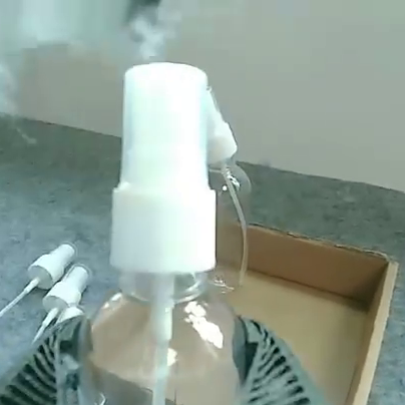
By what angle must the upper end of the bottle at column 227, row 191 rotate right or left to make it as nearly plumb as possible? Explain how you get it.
Ends: upper column 215, row 88; lower column 240, row 290
Axis, lower to upper (right, down, forward): x=-0.14, y=-0.81, z=-0.57
Up: x=-0.02, y=-0.85, z=-0.53
Result: Turn it 7° right.
